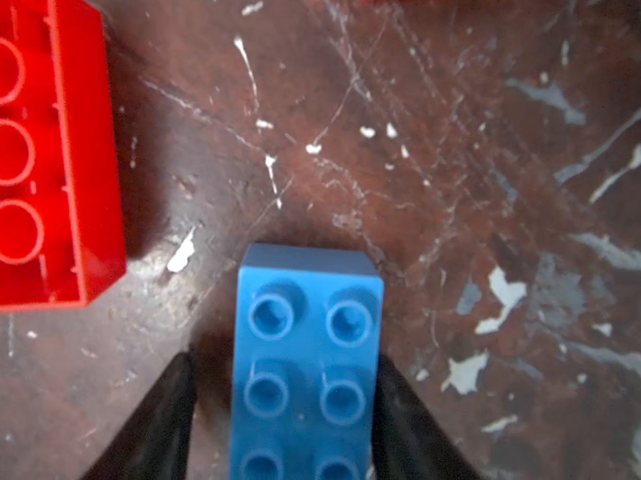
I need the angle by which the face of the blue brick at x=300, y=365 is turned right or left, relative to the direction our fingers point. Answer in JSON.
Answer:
{"direction": "left", "degrees": 3}
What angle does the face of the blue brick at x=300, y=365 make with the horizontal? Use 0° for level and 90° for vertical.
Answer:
4°
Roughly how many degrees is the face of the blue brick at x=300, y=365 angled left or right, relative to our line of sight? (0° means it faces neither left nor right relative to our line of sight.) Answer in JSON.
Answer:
{"direction": "right", "degrees": 2}
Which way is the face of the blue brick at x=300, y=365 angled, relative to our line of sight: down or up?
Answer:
down
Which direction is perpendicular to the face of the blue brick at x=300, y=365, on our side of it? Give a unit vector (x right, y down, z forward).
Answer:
x=0.09, y=0.19, z=-0.98
